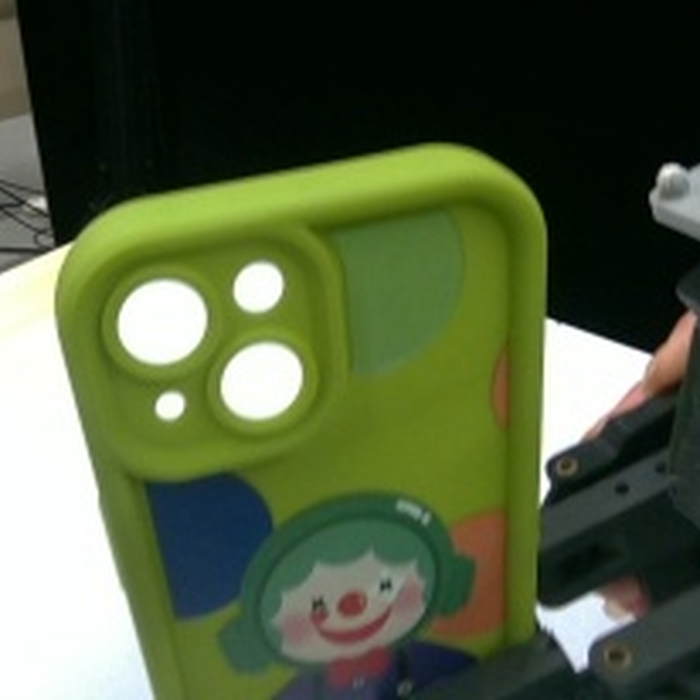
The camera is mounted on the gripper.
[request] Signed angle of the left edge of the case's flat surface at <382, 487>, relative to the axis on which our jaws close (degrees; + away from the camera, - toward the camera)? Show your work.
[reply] Normal (right, down, forward): [0.31, 0.44, -0.84]
Line between the fingertips: [0.99, 0.00, 0.12]
Result: -12
